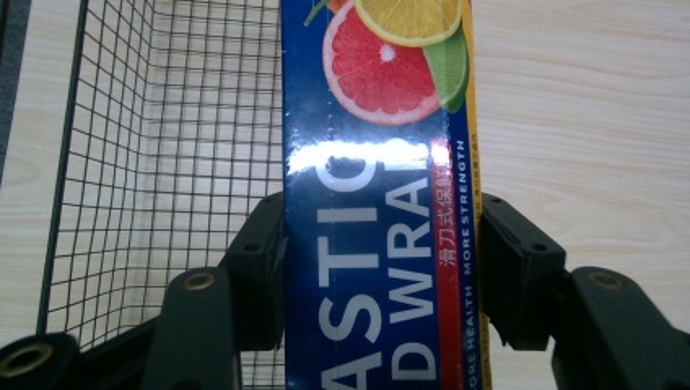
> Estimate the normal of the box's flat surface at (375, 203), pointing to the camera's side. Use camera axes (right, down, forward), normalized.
(-0.01, -0.11, -0.99)
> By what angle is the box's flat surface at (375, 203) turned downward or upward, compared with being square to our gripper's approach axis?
24° up
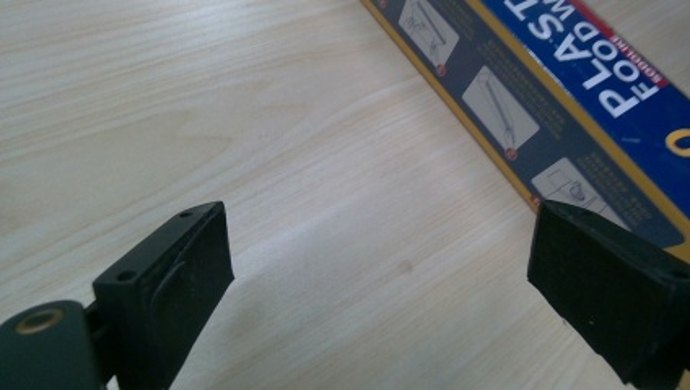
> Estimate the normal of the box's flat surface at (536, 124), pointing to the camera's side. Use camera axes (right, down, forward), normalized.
(-0.80, 0.41, -0.44)
